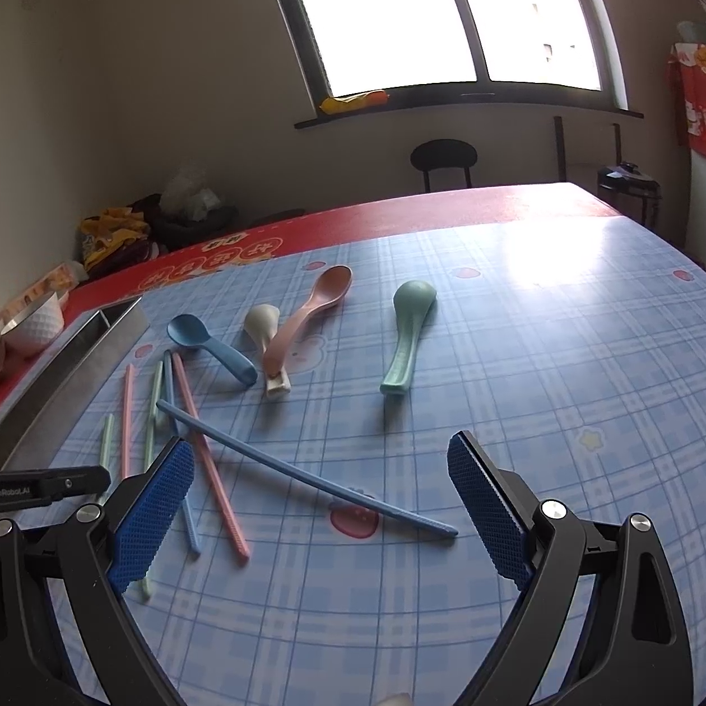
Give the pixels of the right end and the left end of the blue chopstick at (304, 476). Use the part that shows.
(457, 533) and (158, 402)

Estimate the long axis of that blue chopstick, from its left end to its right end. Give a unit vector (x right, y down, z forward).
(0.88, 0.18, -0.44)

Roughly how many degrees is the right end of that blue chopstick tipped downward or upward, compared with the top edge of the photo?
24 deg down

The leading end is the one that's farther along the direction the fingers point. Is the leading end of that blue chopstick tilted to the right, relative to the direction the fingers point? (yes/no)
No

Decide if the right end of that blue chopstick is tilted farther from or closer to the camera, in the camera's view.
Closer

